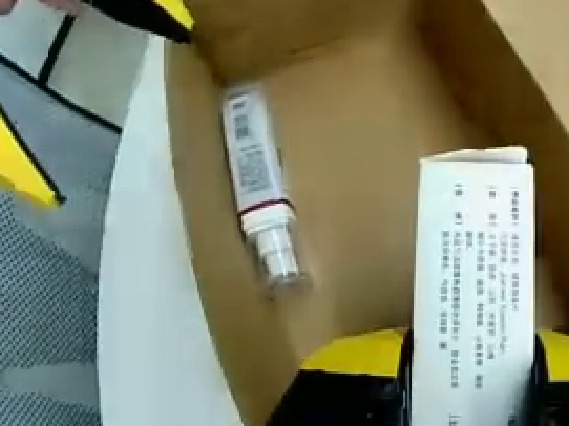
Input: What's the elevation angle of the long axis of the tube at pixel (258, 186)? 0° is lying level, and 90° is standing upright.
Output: 4°.
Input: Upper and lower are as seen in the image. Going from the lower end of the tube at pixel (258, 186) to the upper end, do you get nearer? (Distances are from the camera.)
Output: No.
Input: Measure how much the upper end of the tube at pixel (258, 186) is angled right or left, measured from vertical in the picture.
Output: 14° left.
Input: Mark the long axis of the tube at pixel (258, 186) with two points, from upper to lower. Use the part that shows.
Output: (237, 86) and (286, 284)
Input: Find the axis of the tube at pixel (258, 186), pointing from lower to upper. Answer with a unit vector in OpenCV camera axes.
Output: [-0.26, -0.91, 0.31]
